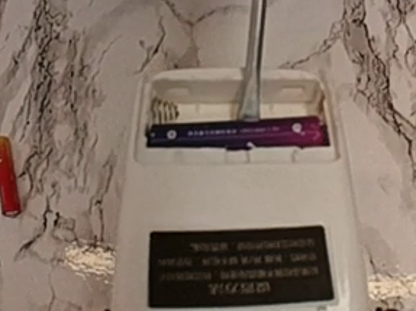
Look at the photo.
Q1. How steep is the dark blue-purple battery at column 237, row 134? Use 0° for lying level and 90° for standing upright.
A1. 10°

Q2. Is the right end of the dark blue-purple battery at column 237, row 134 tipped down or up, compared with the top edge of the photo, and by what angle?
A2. 1° up

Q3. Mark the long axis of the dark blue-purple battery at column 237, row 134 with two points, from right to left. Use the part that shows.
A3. column 328, row 132 and column 146, row 135

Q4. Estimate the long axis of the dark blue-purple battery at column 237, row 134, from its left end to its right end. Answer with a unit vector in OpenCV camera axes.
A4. x=1.00, y=-0.01, z=-0.05

